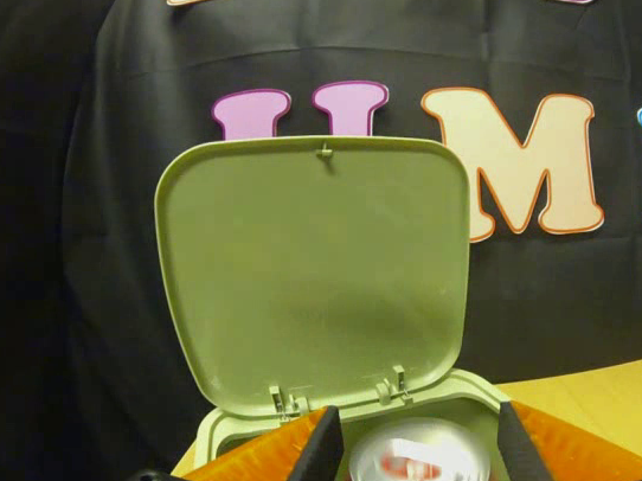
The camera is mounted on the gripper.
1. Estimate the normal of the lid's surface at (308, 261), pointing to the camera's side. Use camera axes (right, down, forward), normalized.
x=0.13, y=0.20, z=-0.97
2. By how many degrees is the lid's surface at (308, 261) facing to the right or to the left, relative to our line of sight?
to the right by 6°
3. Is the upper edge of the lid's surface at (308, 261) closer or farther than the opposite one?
closer
